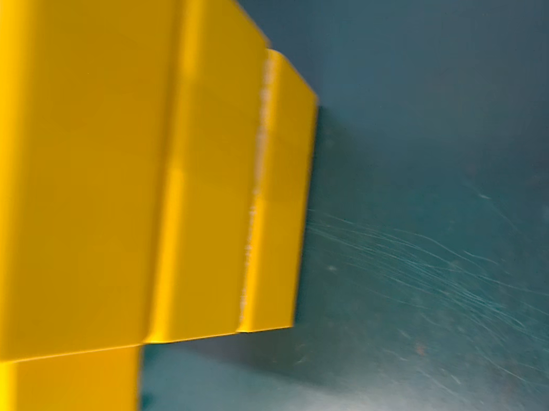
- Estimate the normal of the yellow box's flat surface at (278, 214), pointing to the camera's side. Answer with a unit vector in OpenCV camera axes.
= [0.83, 0.02, -0.55]
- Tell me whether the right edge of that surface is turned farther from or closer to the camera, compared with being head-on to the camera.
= farther from the camera
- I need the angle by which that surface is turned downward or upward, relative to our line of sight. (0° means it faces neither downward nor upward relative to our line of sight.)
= 3 degrees downward
